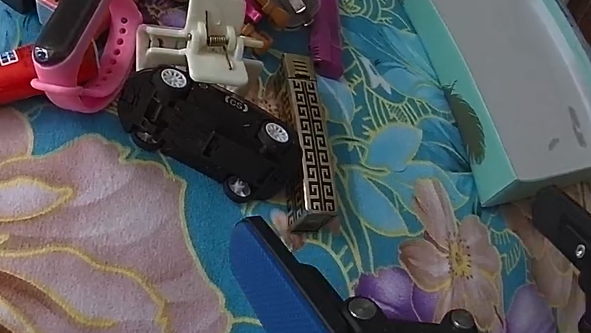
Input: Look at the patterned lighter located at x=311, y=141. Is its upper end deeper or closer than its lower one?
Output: deeper
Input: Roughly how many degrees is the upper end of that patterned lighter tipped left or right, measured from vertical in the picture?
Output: left by 7°
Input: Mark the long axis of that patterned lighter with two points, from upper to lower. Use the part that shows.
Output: x=296, y=53 and x=318, y=231
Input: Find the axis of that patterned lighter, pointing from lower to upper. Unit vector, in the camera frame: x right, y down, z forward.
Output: [-0.09, -0.89, 0.45]
